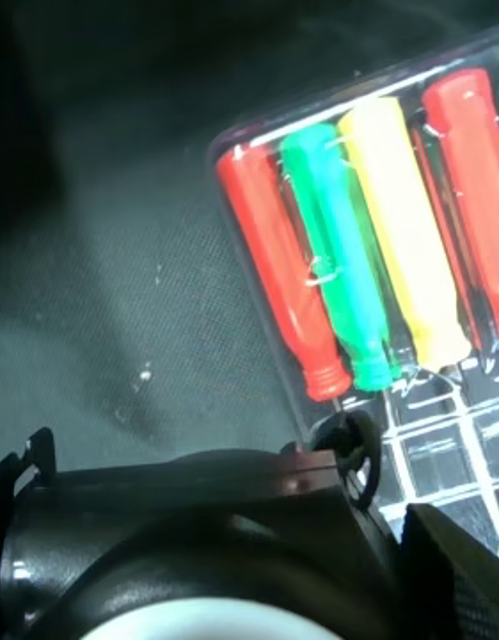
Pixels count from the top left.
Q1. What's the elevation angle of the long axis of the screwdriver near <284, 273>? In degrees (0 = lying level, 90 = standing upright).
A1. 0 degrees.

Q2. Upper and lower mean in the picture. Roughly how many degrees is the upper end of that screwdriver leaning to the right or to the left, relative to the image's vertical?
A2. Left by 22 degrees.

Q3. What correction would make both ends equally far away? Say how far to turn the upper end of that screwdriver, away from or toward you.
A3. Turn it away from me by 6 degrees.

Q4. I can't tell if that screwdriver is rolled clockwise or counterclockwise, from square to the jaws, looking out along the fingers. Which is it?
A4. CCW.

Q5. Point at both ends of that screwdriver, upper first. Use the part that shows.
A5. <234, 147> and <334, 398>

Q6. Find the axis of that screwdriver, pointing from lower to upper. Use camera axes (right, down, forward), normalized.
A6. (-0.38, -0.91, -0.15)

